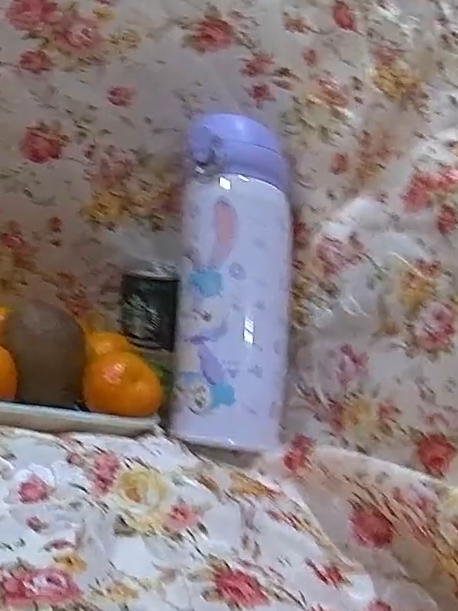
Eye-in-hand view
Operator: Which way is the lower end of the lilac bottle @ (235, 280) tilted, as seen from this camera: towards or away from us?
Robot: Towards.
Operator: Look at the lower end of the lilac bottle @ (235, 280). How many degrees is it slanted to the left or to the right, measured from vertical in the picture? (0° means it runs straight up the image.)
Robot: Left by 3°.
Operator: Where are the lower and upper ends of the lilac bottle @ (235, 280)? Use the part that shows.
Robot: (219, 448) and (235, 114)
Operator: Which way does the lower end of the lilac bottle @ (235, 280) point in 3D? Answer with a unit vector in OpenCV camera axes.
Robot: (-0.10, 0.98, -0.17)
